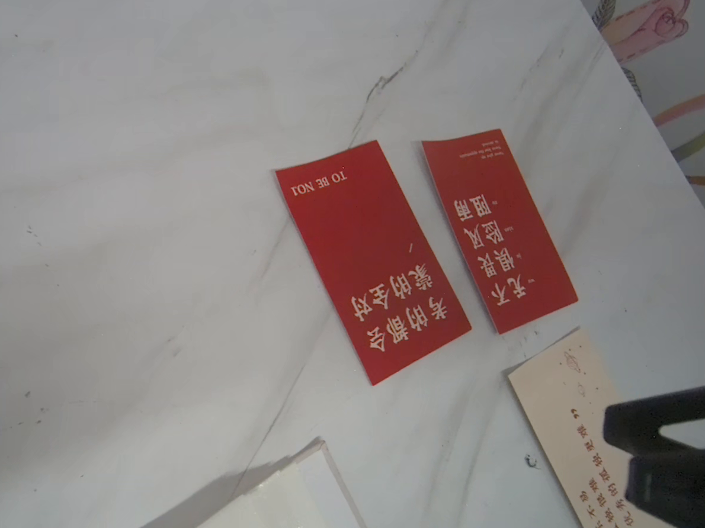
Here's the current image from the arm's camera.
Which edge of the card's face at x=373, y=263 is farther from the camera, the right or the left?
right
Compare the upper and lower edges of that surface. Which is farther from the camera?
upper
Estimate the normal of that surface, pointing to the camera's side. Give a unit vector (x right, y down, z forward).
(0.56, -0.38, -0.74)
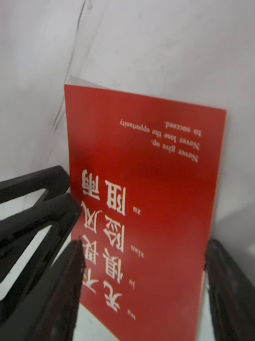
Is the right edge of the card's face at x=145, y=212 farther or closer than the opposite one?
closer
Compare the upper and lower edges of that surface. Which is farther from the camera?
lower
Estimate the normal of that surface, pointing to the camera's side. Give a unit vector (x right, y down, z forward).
(-0.64, 0.28, -0.72)
